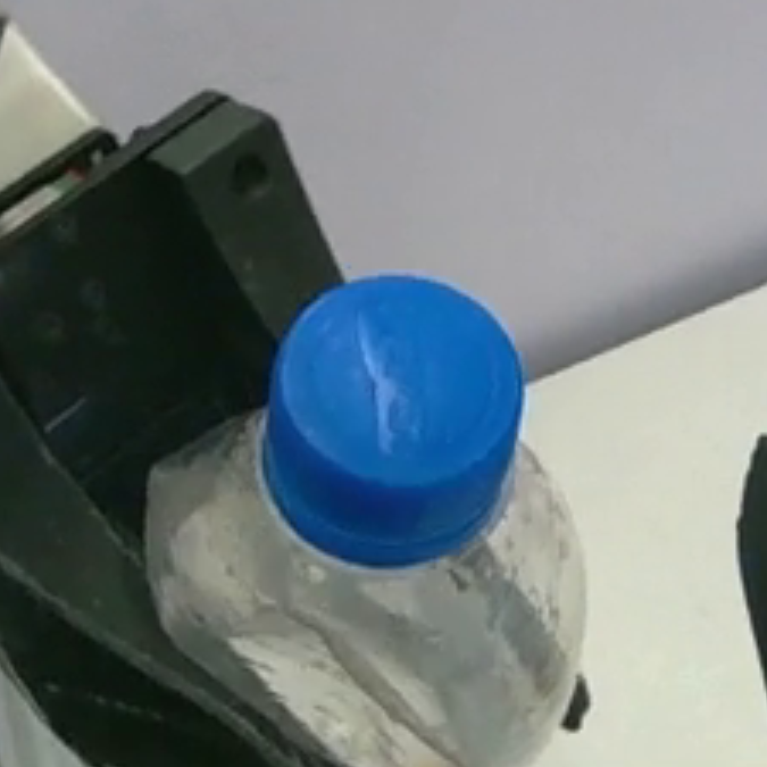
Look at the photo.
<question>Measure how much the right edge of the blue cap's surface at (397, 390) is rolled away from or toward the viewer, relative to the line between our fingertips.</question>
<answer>2° away from the viewer.</answer>
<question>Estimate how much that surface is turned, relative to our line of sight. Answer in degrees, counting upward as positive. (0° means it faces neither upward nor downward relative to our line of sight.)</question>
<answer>23</answer>
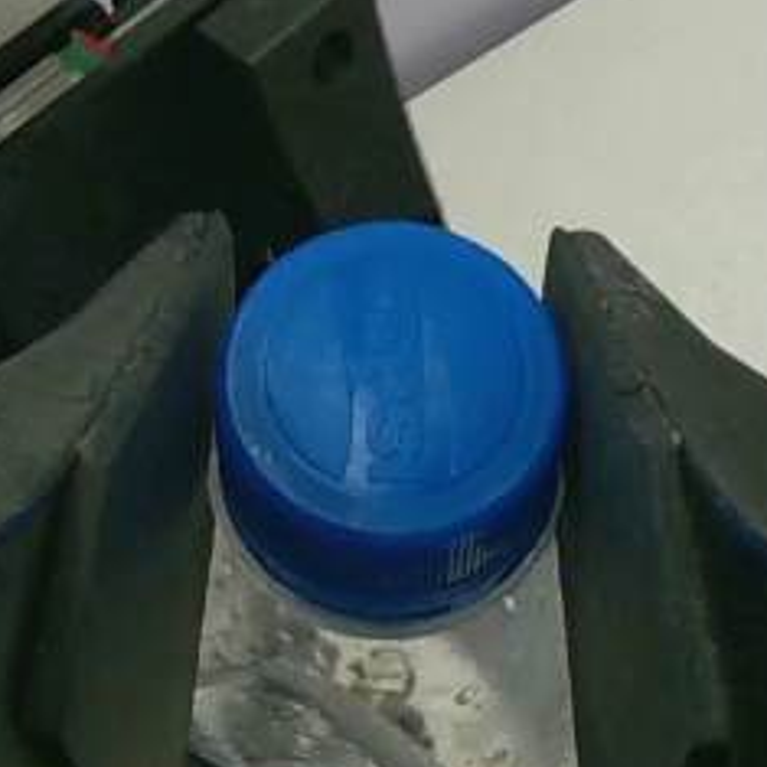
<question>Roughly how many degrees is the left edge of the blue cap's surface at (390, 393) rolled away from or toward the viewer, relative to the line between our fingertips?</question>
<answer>0°.</answer>
